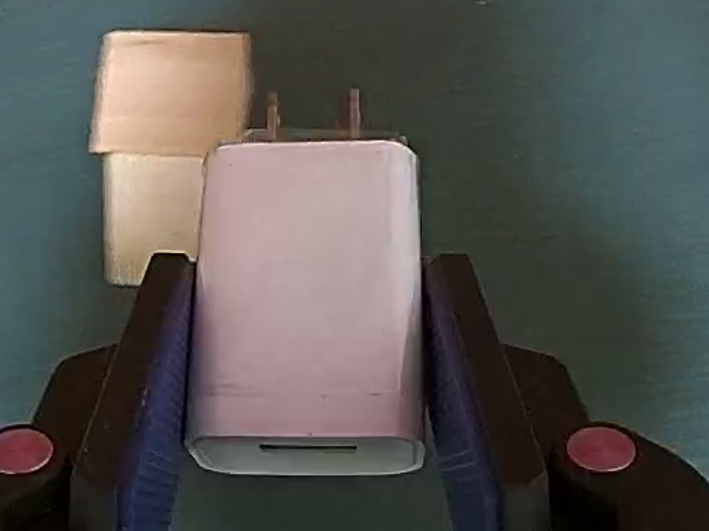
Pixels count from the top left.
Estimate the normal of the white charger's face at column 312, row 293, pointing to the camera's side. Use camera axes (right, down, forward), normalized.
x=0.00, y=-0.32, z=-0.95
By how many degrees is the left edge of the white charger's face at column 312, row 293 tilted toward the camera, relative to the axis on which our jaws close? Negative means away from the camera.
-3
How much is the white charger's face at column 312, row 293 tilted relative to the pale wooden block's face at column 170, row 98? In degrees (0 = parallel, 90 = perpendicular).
5 degrees
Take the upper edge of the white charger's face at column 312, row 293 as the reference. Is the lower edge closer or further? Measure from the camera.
closer
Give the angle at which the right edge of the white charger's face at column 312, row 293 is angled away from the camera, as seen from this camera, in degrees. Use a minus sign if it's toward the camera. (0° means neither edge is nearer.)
-2
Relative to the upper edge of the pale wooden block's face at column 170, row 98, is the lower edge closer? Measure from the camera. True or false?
true
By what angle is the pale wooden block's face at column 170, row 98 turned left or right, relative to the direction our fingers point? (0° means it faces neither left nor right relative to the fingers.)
0 degrees
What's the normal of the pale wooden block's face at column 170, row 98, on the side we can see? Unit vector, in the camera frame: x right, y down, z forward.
x=0.05, y=-0.24, z=-0.97
